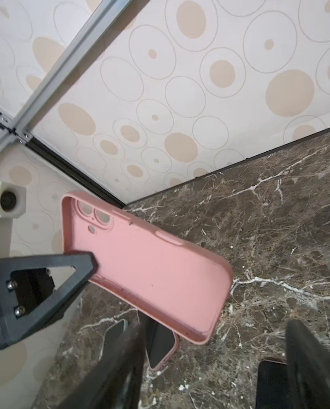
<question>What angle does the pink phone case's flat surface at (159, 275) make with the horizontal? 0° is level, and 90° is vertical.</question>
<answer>53 degrees</answer>
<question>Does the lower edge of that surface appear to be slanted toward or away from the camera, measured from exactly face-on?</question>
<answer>away</answer>
